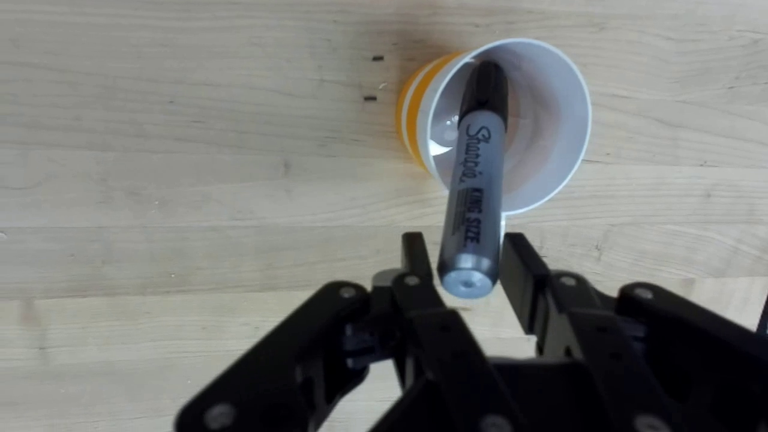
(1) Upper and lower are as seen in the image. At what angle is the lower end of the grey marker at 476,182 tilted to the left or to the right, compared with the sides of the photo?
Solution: 7 degrees left
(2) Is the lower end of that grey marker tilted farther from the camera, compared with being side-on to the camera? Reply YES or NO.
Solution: NO
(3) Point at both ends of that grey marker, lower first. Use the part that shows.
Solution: 462,297 and 492,61
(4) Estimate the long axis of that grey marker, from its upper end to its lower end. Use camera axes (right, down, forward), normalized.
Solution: [-0.22, 0.73, -0.65]
